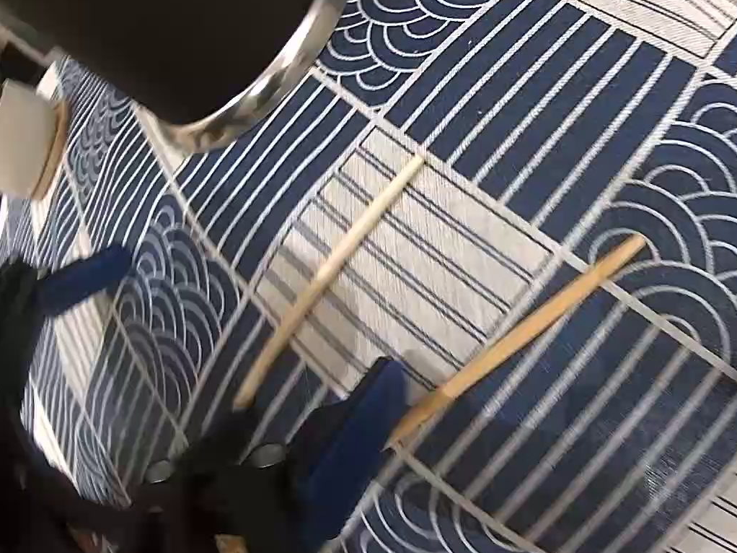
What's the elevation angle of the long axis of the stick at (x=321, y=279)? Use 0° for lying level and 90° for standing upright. 0°
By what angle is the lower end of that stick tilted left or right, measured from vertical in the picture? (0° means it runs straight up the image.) 37° left
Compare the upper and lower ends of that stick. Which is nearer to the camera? the upper end
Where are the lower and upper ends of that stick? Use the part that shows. (x=235, y=409) and (x=422, y=157)
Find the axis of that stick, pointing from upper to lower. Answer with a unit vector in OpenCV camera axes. x=-0.62, y=0.75, z=0.21
